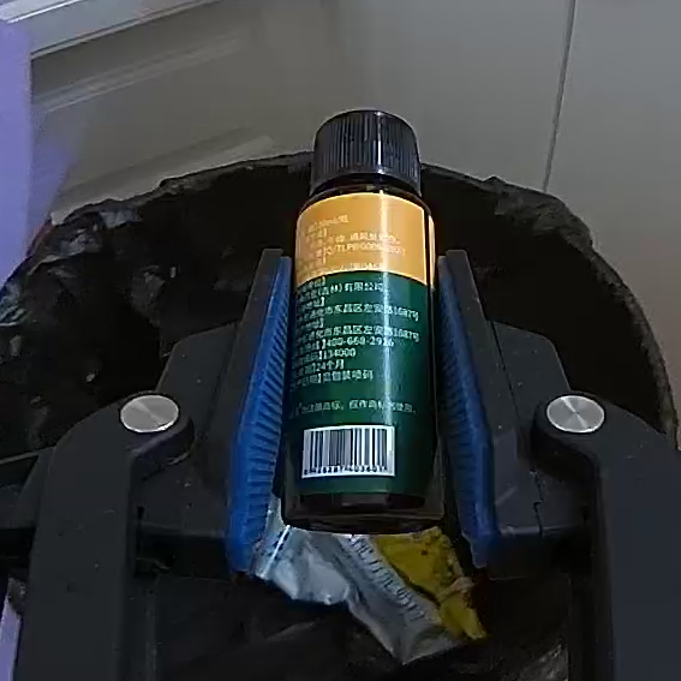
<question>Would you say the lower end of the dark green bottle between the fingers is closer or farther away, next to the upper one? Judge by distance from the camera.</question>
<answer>closer</answer>
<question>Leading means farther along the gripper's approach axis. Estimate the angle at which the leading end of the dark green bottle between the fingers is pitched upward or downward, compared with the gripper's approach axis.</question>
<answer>upward by 37°</answer>
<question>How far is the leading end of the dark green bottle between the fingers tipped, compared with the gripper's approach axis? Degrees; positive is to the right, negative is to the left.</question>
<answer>-3</answer>
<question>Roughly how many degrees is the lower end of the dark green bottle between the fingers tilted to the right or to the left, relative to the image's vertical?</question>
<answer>to the right by 2°</answer>
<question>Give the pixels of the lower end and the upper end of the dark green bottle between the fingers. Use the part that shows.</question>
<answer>x=372, y=534 and x=356, y=110</answer>
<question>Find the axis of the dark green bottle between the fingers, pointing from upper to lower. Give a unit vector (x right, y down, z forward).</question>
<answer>(0.02, 0.94, -0.33)</answer>
